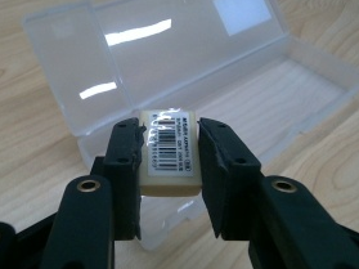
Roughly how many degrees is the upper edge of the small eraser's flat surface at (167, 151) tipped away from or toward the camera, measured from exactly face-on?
28° away
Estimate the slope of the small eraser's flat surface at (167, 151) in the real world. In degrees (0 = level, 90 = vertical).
8°
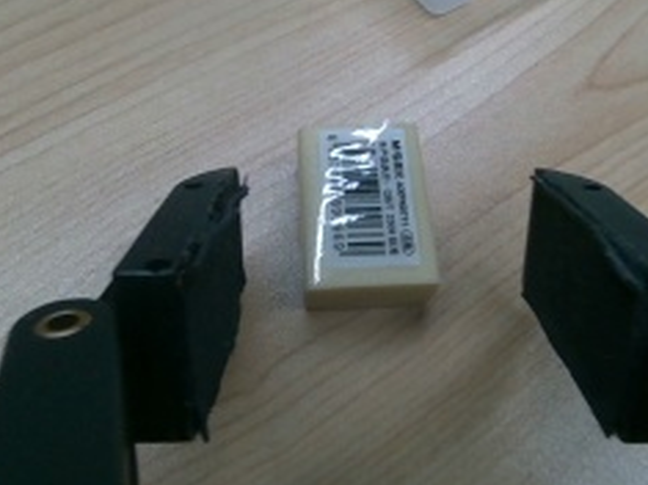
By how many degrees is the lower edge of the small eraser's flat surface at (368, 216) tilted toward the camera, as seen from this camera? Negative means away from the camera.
23
